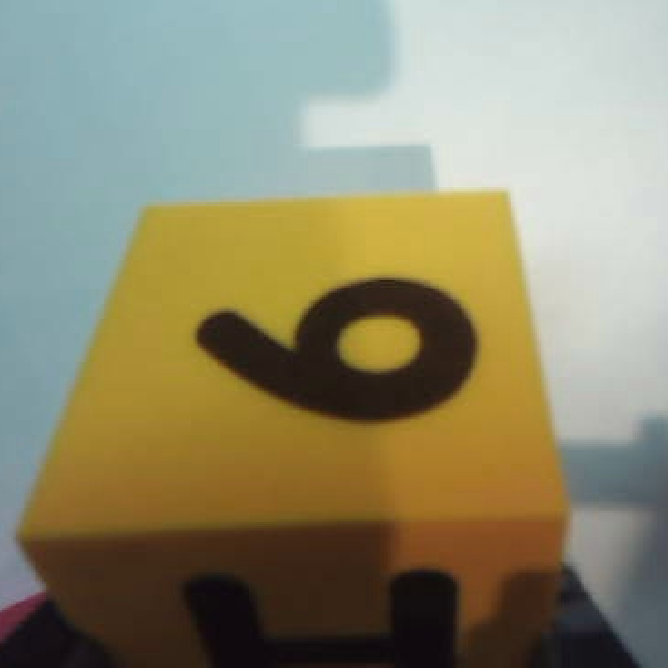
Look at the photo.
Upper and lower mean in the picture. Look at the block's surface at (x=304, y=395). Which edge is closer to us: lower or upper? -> lower
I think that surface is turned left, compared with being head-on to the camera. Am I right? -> yes
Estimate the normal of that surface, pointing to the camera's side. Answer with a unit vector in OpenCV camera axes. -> x=-0.12, y=-0.66, z=-0.74
